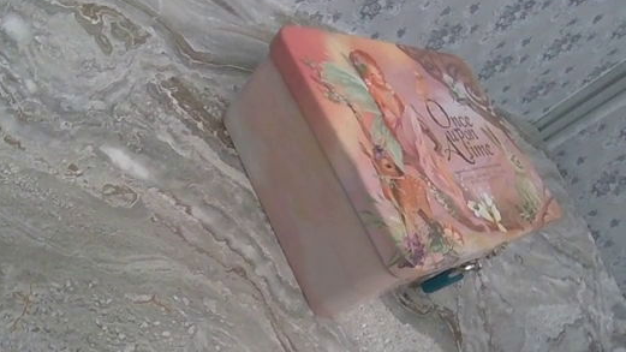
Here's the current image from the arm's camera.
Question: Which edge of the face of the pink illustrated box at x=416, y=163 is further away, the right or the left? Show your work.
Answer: Normal (right, down, forward): x=0.60, y=-0.54, z=-0.59
Result: the right edge

